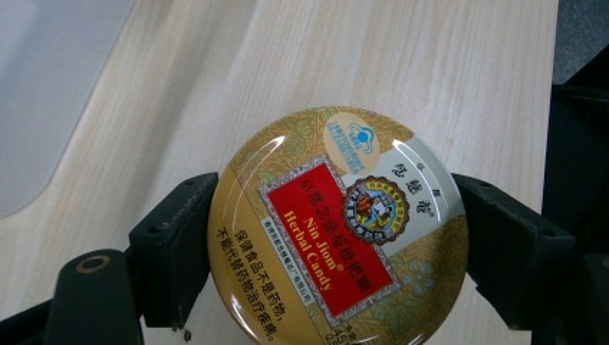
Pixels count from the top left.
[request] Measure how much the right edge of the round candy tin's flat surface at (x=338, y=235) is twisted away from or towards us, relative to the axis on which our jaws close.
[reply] 0 degrees
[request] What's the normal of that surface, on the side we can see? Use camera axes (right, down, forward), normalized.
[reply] x=-0.01, y=-0.11, z=-0.99
